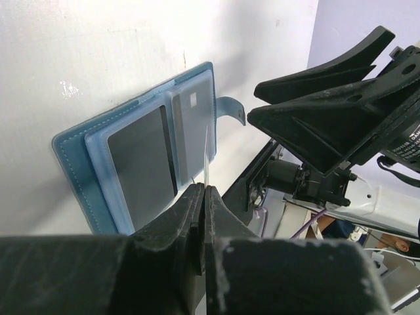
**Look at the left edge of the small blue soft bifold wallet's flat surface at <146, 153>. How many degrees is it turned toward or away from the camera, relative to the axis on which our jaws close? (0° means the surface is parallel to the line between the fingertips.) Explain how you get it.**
Normal (right, down, forward): x=0.87, y=0.23, z=-0.44
Line between the fingertips: x=1.00, y=0.01, z=-0.02
Result: 62 deg toward

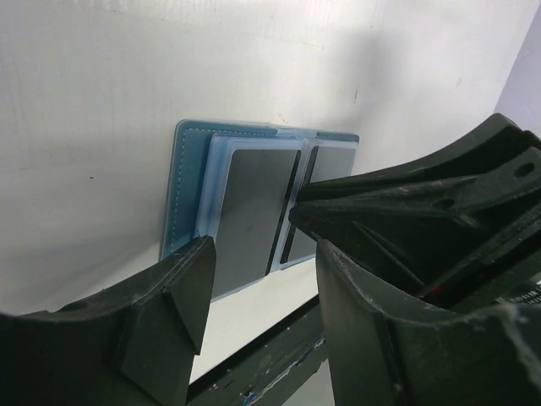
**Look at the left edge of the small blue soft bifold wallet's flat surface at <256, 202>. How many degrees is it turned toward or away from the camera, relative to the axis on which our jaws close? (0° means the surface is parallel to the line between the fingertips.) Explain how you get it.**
Normal (right, down, forward): x=0.73, y=0.36, z=-0.58
Line between the fingertips: x=1.00, y=0.01, z=-0.02
Result: 48 deg toward

